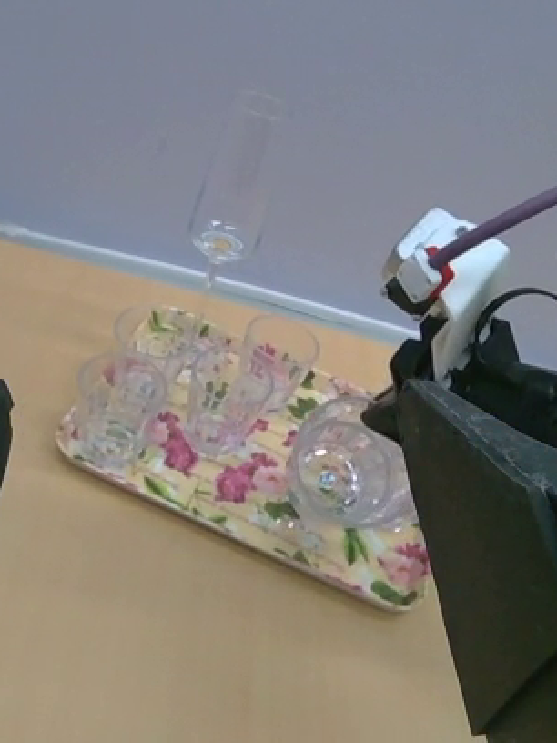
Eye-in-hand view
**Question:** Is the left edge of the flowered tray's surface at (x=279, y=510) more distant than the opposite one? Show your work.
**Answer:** Normal (right, down, forward): (0.30, -0.71, -0.64)
Result: No

